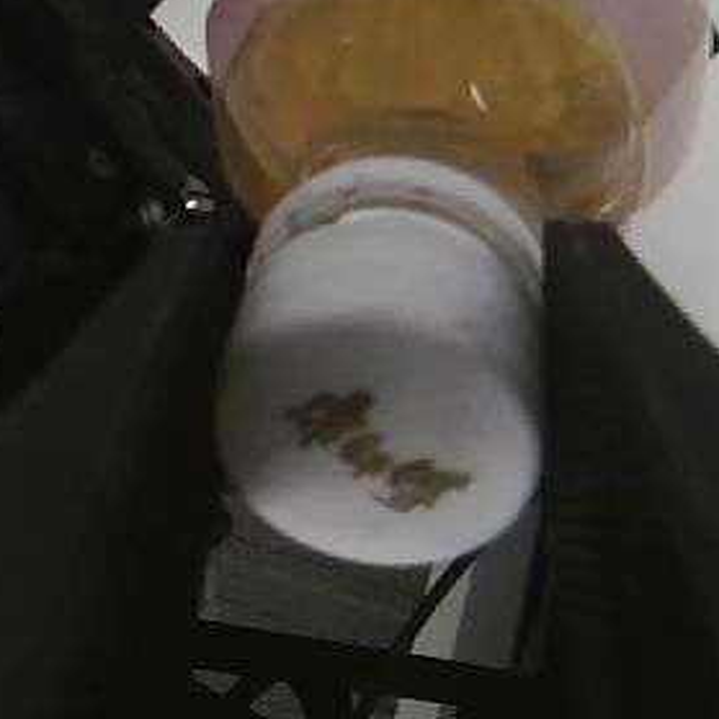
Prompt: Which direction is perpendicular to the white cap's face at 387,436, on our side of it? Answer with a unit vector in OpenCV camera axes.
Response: (-0.12, 0.61, -0.78)

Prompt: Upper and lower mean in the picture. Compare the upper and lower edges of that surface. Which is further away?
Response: the lower edge

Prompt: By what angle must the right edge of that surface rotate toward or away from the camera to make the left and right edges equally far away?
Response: turn it away from the camera by 8°

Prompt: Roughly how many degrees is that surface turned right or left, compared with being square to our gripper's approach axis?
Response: left by 7°

